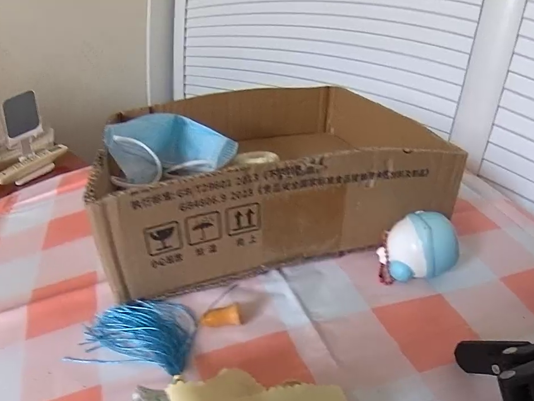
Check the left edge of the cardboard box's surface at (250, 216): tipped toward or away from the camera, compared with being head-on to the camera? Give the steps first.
Normal (right, down, forward): (0.30, 0.43, -0.85)
Result: toward the camera
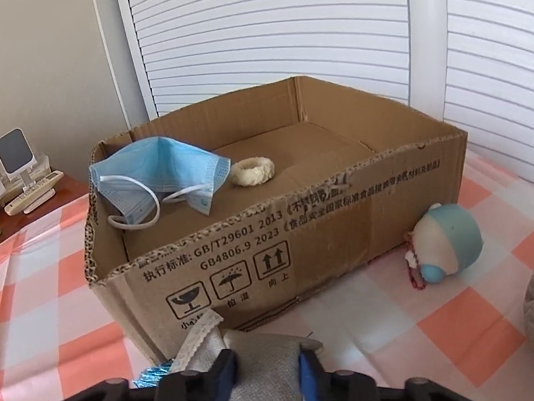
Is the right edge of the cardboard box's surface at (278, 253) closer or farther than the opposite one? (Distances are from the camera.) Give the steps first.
Normal (right, down, forward): (0.45, 0.42, -0.79)
Result: farther
